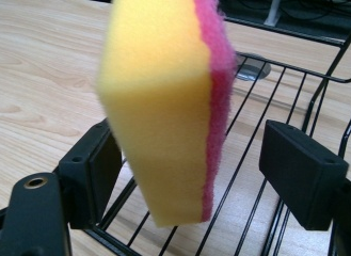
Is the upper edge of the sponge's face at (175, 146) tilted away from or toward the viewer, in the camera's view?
toward the viewer
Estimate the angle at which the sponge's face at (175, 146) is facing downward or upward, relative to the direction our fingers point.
34° downward
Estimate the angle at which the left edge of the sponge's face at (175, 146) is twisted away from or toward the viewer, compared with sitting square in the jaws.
3° toward the viewer
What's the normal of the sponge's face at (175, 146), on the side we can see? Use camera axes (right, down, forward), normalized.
(0.07, 0.79, -0.61)
